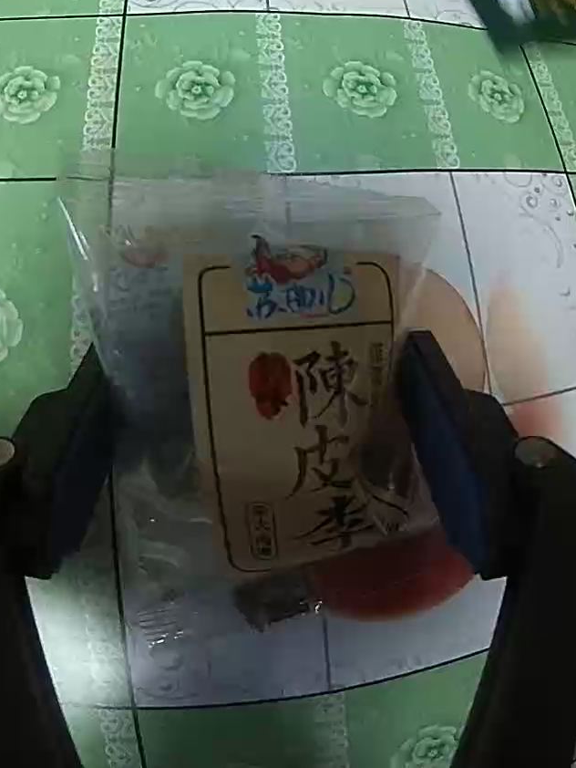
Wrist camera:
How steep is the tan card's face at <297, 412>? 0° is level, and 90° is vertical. 23 deg
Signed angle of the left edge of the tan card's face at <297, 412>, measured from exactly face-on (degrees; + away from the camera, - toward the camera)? -20
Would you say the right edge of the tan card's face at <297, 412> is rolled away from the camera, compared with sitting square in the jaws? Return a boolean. true
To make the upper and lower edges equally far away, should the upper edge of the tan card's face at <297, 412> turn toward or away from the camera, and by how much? turn it 19 deg away from the camera
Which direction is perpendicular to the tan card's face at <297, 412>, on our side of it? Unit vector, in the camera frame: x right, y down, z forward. (0.30, 0.26, -0.92)
